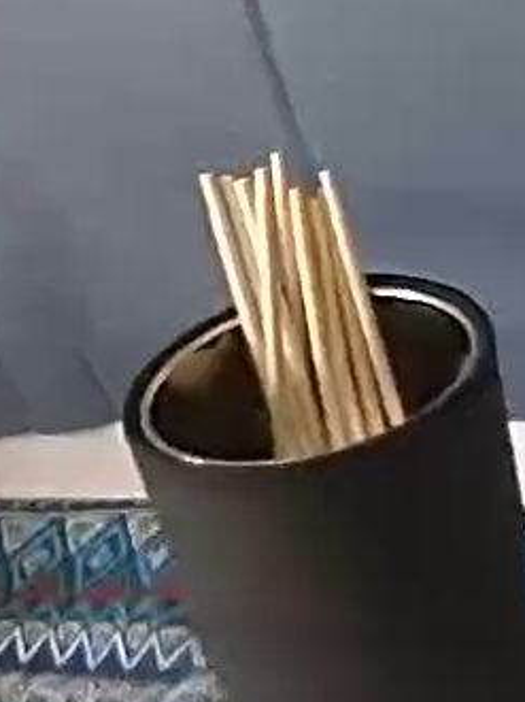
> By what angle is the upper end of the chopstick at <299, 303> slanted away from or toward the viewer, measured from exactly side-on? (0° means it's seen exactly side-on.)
away by 1°
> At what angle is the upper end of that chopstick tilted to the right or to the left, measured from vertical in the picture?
left by 18°
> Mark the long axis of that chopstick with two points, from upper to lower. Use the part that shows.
<251, 158> and <347, 448>
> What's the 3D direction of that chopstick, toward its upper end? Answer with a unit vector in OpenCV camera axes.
[-0.32, -0.95, -0.01]
